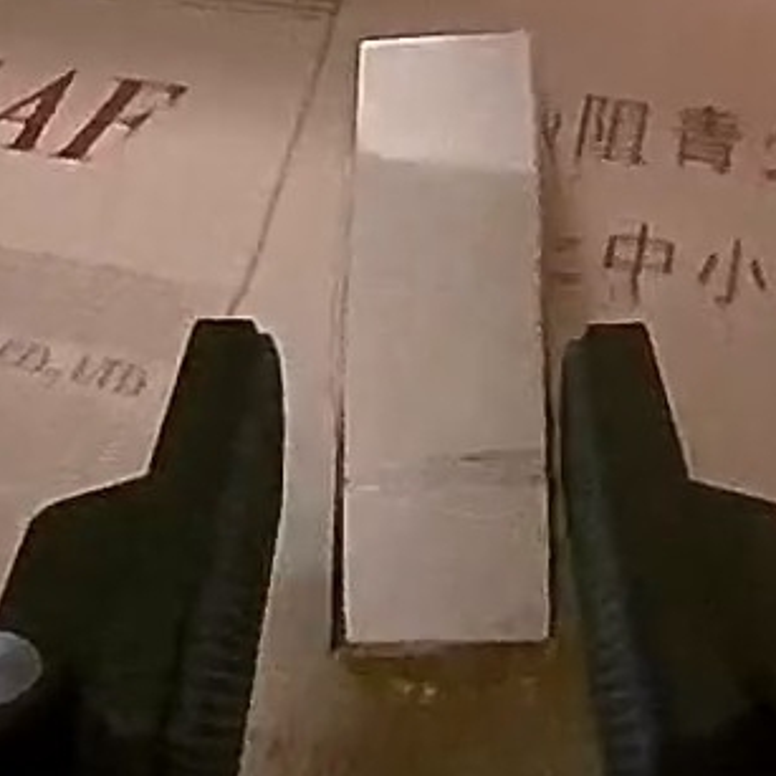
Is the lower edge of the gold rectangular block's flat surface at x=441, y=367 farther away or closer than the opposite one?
closer

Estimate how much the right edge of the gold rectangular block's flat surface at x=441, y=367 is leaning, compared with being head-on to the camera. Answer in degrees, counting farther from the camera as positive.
-7

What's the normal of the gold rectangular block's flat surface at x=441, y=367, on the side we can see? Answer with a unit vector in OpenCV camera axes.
[-0.14, -0.37, -0.92]

